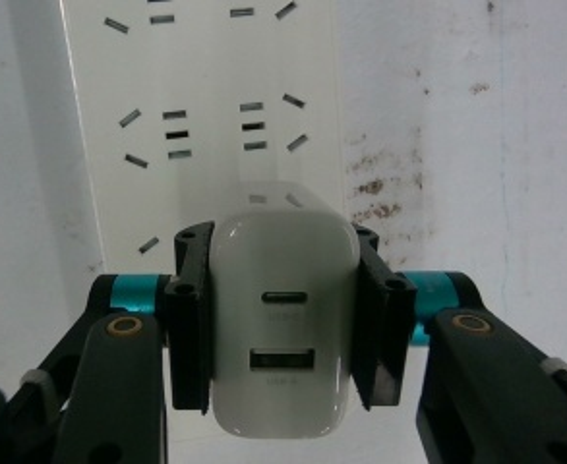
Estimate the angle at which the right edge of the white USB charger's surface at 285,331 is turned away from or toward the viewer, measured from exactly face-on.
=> away from the viewer by 8°
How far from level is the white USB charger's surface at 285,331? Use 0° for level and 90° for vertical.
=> 7°
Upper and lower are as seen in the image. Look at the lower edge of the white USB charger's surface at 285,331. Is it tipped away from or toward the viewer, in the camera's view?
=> away from the viewer
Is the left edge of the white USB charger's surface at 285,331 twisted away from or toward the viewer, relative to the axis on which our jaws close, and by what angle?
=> 0°
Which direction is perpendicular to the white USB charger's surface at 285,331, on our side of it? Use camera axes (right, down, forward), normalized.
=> [0.13, 0.23, -0.96]
